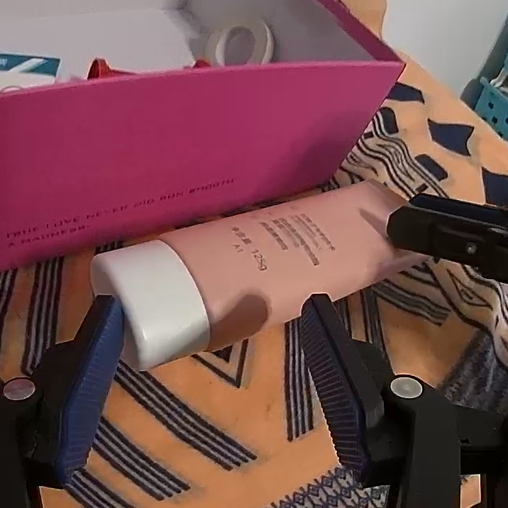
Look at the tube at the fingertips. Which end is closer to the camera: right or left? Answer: Left
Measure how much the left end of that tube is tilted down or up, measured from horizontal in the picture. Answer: 20° down
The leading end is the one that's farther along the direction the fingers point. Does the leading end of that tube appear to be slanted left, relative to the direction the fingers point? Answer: No
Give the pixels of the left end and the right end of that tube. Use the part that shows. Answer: 102,320 and 410,208
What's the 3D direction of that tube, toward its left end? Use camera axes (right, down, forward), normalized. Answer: (-0.76, 0.25, -0.60)
